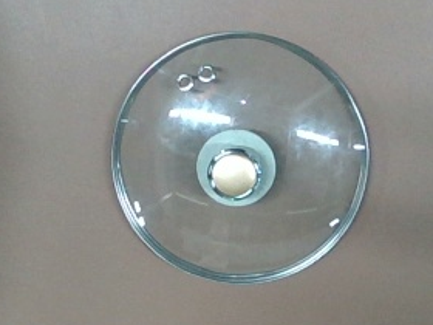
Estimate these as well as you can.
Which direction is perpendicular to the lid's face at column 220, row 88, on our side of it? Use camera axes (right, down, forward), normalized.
(-0.08, 0.20, -0.98)
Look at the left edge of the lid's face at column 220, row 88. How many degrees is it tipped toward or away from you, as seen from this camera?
away by 4°
